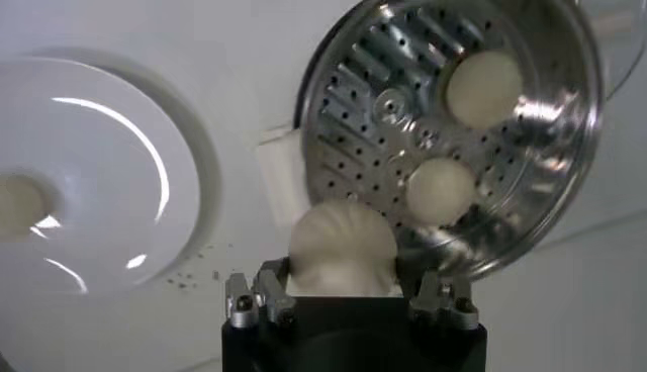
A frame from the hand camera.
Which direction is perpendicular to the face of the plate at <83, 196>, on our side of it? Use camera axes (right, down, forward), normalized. (0.14, 0.30, -0.94)
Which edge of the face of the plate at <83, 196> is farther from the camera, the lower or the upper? The lower edge.
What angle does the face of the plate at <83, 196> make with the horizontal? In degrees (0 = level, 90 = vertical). 2 deg.
